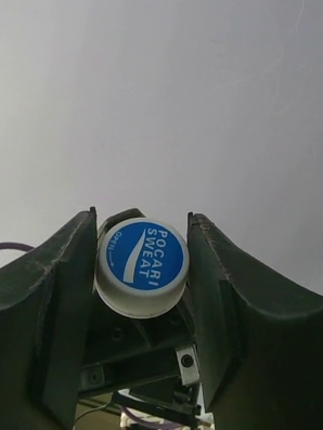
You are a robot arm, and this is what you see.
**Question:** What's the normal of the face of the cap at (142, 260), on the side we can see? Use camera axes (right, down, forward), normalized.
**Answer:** x=-0.02, y=-0.59, z=-0.80

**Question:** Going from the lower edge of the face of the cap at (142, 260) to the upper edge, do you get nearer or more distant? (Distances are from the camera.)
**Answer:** More distant

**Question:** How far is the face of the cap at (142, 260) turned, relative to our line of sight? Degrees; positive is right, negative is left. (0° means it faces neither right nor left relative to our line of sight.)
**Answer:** -3

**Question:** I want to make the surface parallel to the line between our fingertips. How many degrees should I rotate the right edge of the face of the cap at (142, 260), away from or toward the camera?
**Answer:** Turn it 3° away from the camera

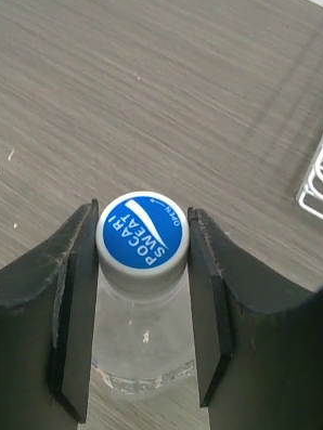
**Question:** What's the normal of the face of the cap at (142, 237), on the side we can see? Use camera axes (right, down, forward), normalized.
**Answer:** x=0.08, y=-0.46, z=-0.88

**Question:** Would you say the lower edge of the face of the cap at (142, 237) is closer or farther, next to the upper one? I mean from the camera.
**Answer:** Closer

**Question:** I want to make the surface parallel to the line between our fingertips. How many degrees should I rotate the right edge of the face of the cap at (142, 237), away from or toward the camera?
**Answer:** Turn it 3° toward the camera

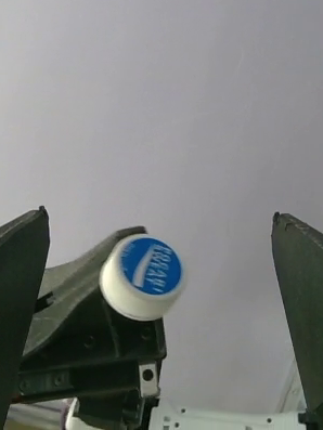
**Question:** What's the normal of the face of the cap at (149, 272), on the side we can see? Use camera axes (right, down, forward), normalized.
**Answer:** x=0.24, y=-0.62, z=-0.75

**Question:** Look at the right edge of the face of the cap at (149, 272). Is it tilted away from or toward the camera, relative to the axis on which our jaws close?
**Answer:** Away from the camera

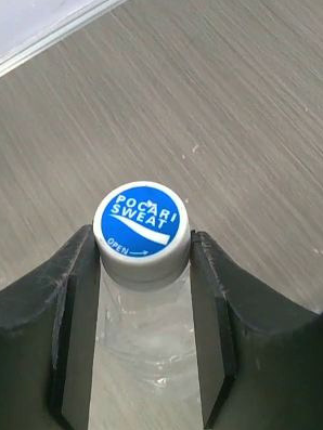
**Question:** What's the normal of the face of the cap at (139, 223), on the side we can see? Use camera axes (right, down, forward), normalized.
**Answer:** x=-0.05, y=-0.44, z=-0.90

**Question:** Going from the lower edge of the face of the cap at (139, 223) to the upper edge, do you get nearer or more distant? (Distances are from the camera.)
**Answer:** More distant

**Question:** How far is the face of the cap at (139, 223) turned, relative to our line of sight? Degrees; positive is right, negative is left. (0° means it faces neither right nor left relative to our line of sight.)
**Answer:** -6

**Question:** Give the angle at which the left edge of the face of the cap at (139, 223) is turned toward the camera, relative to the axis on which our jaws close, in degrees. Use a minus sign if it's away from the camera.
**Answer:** -4

